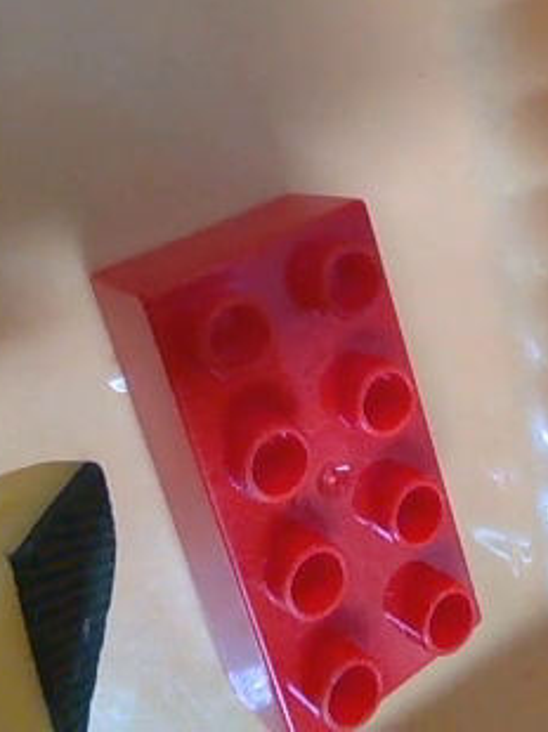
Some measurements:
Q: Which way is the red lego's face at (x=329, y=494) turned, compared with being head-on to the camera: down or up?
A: Down.
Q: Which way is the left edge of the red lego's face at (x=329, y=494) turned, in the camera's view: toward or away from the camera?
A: Toward.
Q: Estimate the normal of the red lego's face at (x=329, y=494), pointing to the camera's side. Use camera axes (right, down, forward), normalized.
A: (0.44, 0.20, -0.88)
